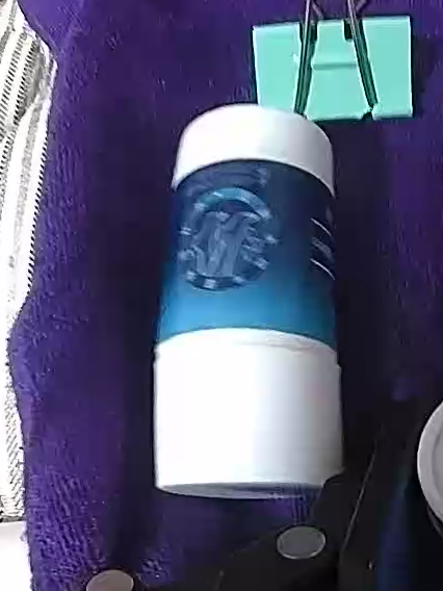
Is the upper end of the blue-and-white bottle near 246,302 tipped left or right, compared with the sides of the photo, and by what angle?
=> Right by 1 degree
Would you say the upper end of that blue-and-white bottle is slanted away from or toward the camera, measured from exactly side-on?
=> Away from the camera
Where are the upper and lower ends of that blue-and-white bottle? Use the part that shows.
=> 259,104 and 250,500
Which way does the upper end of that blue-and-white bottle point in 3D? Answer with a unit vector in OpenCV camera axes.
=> [0.05, -0.93, 0.36]
